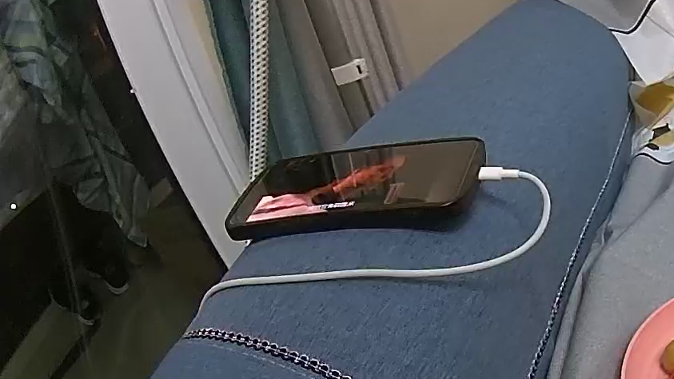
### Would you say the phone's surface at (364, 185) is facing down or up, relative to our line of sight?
Up

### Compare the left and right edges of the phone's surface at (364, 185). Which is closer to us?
The right edge

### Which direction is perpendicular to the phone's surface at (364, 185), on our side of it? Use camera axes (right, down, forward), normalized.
[-0.31, -0.81, -0.49]

